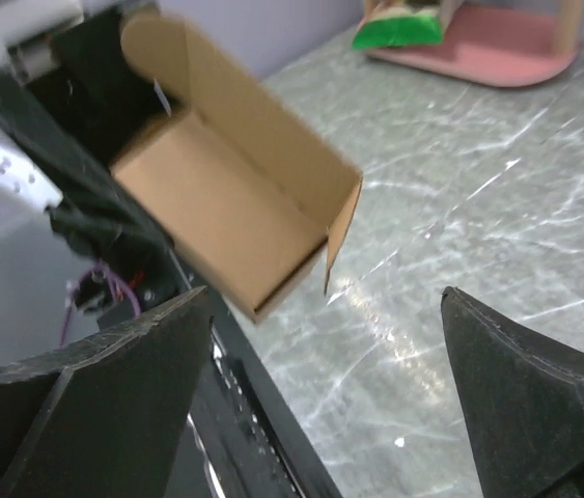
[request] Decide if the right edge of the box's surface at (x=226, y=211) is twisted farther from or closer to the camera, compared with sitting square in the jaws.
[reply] farther from the camera
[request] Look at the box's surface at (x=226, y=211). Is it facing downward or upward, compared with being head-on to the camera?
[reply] upward
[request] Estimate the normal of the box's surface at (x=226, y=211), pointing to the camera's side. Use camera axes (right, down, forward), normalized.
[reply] x=0.05, y=-0.19, z=-0.98
